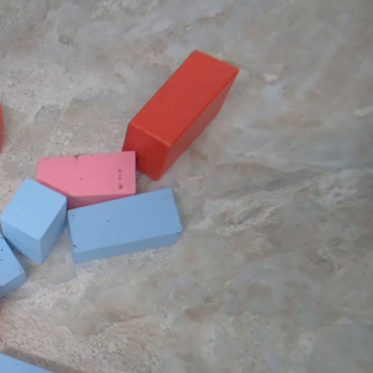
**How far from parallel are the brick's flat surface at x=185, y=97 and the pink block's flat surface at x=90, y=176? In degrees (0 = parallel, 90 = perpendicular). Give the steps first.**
Normal (right, down, forward): [0.25, -0.57, -0.78]
Other normal: [0.21, -0.55, -0.81]
Result: 3 deg

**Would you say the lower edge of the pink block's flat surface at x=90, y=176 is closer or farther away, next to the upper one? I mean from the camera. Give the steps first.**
Normal (right, down, forward): [0.21, -0.55, -0.81]
Result: closer

